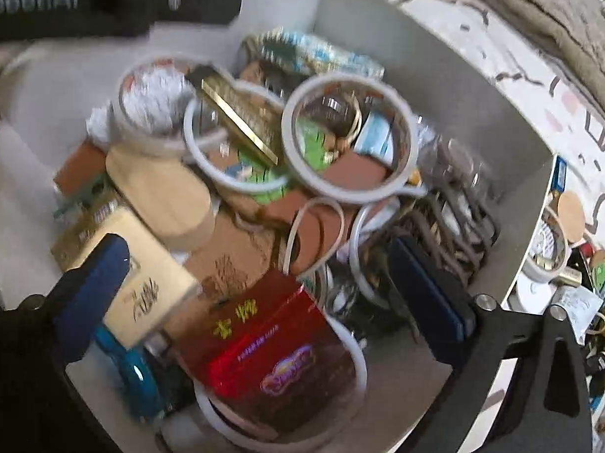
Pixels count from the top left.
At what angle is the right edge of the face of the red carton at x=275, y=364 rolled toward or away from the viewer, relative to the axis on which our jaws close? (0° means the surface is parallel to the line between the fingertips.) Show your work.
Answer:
Normal (right, down, forward): [0.55, 0.17, -0.82]
Line between the fingertips: [0.99, -0.02, 0.14]
Result: 25° away
